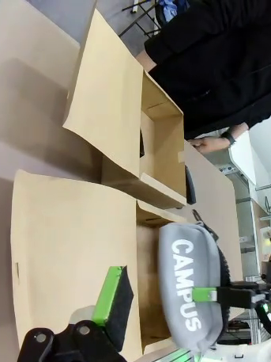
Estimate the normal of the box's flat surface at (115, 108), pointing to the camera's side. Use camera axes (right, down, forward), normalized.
(0.88, -0.16, -0.46)

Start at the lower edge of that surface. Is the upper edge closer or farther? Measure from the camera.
Farther.

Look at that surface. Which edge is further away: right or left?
Right.

